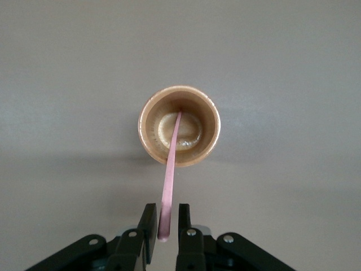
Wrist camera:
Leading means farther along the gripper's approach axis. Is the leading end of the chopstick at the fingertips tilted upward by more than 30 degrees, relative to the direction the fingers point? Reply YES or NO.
NO
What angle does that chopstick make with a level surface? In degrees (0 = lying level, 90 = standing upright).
63 degrees
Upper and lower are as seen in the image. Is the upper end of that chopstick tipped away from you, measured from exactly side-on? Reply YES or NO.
YES
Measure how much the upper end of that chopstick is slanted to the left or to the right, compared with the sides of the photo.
right by 7 degrees
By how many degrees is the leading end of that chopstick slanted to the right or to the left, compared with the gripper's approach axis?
right by 2 degrees
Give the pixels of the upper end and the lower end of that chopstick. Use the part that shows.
(177, 111) and (161, 241)
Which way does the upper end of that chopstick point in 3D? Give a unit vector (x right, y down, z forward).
(0.03, -0.45, 0.89)
